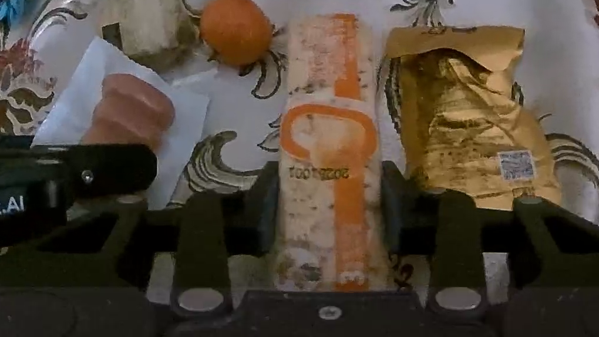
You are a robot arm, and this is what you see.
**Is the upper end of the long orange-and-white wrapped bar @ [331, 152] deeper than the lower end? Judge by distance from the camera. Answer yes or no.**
Yes

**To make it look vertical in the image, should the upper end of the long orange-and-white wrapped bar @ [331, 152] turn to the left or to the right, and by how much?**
0 degrees

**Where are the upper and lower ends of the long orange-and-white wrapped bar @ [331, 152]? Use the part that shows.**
[332, 14] and [330, 290]

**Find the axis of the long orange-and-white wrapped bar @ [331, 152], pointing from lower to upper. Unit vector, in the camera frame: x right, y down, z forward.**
(0.05, -0.86, 0.50)

